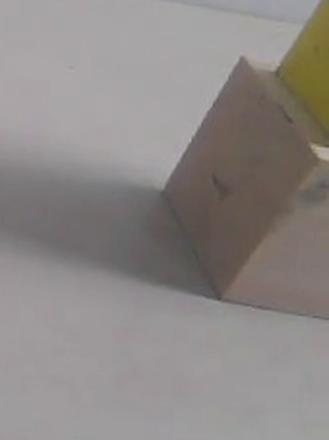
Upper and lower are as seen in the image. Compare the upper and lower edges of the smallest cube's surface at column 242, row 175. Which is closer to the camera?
Lower
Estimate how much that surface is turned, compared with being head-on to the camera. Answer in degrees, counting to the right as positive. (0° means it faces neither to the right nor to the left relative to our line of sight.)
-57
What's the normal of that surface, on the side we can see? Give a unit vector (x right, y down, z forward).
x=-0.87, y=-0.12, z=-0.49
